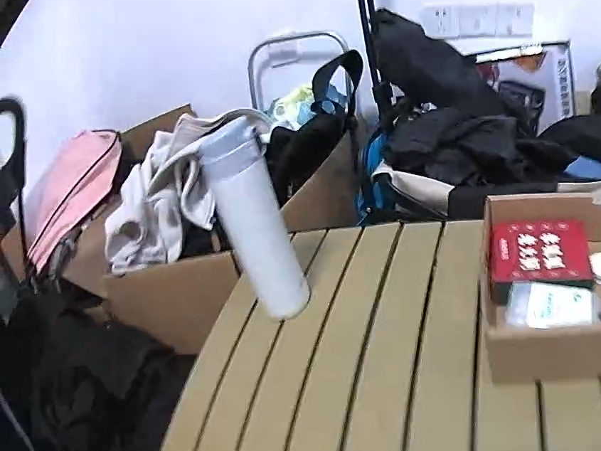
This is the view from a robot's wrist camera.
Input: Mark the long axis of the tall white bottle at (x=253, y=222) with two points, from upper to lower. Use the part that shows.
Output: (x=223, y=124) and (x=292, y=317)
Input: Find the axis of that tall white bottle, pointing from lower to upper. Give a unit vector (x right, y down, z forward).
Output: x=-0.31, y=-0.83, z=-0.47
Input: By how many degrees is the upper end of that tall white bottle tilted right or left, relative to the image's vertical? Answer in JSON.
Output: {"direction": "left", "degrees": 20}
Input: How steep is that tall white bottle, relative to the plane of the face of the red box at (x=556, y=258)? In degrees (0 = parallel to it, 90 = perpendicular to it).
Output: 89°
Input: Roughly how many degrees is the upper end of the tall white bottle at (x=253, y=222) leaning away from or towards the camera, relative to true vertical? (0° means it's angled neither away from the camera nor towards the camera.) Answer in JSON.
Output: {"direction": "none", "degrees": 0}
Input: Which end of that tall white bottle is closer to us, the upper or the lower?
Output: the upper end
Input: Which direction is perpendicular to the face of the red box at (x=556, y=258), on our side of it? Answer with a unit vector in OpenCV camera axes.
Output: x=-0.31, y=-0.82, z=-0.48
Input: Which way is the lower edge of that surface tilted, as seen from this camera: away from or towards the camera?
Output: towards
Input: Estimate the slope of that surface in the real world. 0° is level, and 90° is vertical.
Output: 1°
